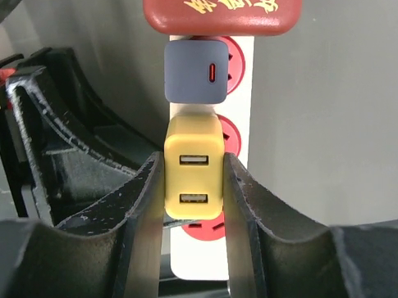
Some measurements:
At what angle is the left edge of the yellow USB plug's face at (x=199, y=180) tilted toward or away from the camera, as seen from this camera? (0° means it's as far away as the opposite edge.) 4° toward
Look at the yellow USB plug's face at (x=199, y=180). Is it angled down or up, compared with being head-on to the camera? Down
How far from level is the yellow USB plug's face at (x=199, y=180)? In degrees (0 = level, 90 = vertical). 10°
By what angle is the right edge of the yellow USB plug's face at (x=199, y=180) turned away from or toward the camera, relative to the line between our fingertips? 3° away
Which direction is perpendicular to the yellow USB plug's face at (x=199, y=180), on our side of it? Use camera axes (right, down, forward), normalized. [0.06, 0.27, -0.96]
